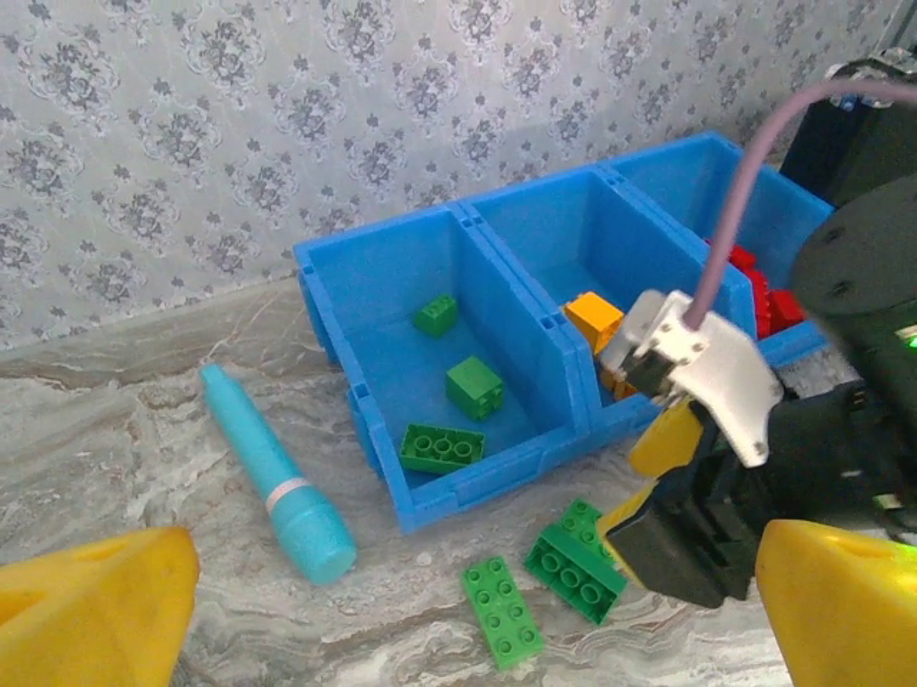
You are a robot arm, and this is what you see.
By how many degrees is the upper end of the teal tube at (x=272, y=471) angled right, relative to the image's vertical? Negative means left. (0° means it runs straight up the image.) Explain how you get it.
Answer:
Ends: upper (x=204, y=366); lower (x=340, y=576)
Result: -33
